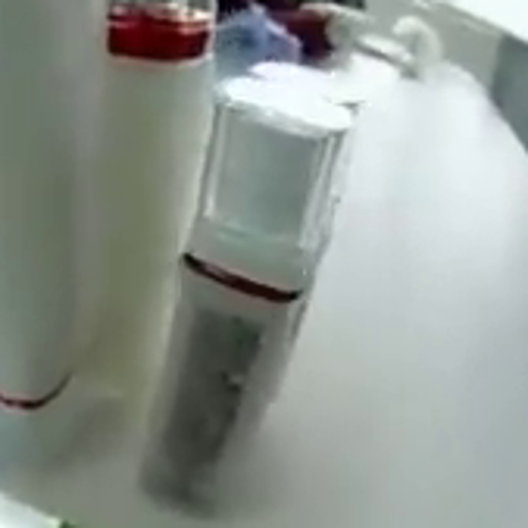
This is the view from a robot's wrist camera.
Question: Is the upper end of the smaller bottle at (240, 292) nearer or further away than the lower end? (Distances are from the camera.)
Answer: Nearer.

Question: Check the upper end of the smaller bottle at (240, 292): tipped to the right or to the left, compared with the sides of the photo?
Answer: To the right.

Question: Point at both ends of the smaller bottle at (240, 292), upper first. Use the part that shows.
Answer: (294, 83) and (173, 500)

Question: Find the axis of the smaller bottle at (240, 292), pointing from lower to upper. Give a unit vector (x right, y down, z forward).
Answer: (0.29, -0.88, -0.37)

